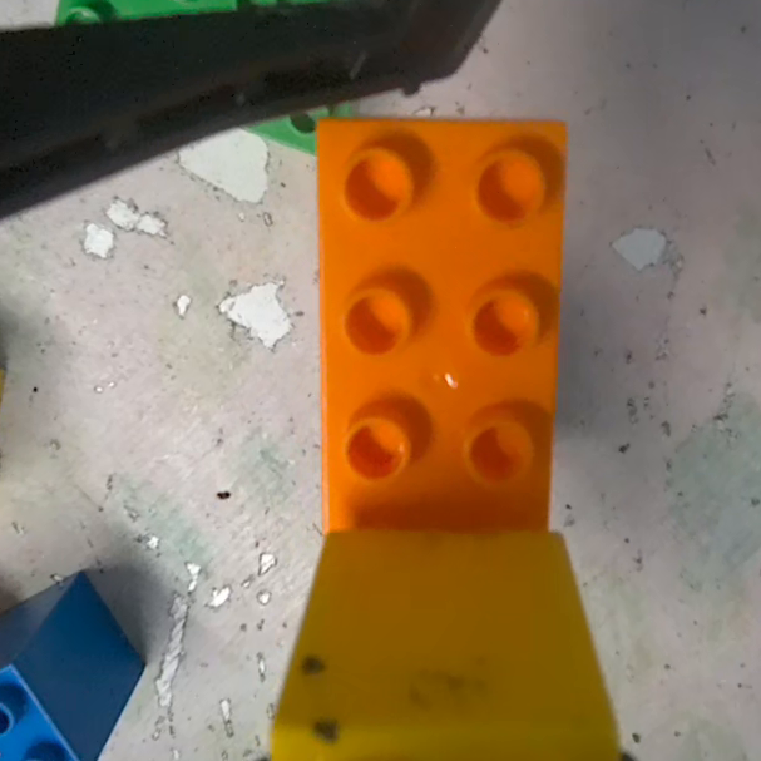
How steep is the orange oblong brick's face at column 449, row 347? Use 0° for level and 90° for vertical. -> 5°
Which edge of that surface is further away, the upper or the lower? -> lower
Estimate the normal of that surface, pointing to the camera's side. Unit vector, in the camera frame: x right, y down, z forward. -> (-0.01, 0.24, -0.97)
